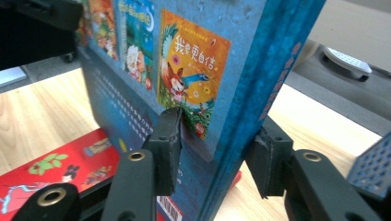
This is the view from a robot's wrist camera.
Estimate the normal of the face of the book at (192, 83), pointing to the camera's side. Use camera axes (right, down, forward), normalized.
(-0.76, 0.27, -0.59)
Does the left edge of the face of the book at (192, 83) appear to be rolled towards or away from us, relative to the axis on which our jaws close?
away
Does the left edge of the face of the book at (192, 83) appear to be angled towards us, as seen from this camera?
no
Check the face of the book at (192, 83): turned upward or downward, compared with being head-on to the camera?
down
